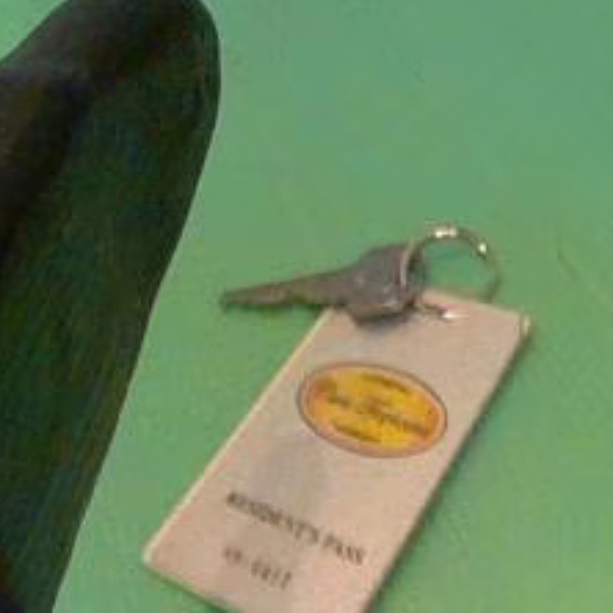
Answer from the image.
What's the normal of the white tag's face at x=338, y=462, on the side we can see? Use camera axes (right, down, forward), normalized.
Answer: [-0.32, -0.62, -0.71]
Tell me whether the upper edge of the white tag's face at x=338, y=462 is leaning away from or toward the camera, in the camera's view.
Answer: away
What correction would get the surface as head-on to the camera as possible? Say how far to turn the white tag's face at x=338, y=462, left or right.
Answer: turn it right by 21°
